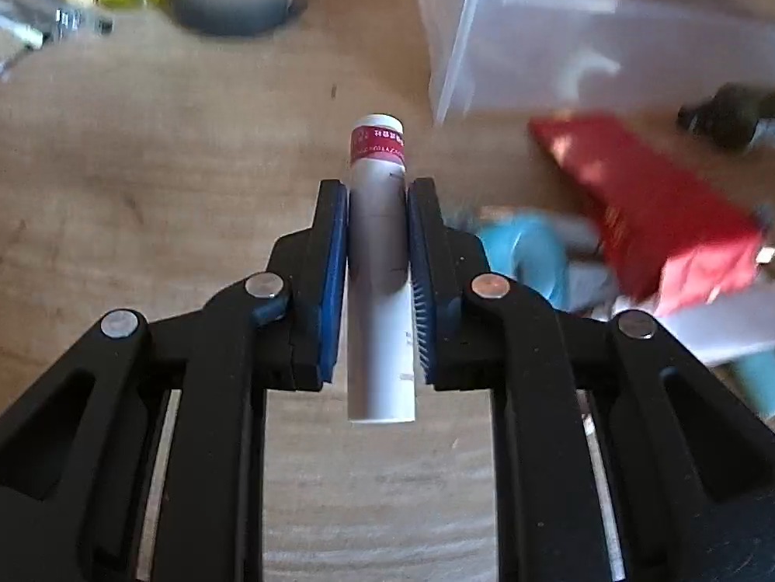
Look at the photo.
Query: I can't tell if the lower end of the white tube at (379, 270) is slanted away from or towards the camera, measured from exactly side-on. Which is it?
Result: Towards
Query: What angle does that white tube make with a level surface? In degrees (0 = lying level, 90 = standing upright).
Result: 12 degrees
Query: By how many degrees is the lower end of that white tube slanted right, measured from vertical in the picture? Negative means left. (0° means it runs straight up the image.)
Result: 1
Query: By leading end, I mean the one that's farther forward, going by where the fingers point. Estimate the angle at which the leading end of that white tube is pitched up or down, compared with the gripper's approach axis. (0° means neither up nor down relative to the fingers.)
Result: 37 degrees up
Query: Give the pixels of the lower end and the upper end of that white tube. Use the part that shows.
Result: (383, 423) and (376, 115)
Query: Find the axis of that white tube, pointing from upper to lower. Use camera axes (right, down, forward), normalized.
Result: [0.03, 0.98, -0.19]
